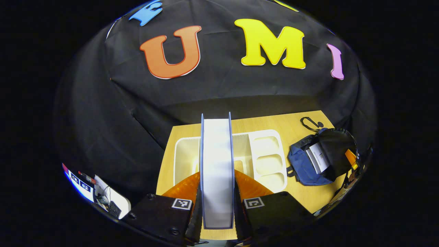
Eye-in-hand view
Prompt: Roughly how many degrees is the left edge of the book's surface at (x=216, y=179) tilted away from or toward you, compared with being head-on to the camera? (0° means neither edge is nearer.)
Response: 0°

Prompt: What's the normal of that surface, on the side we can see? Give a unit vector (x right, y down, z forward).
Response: (0.02, -0.54, -0.84)

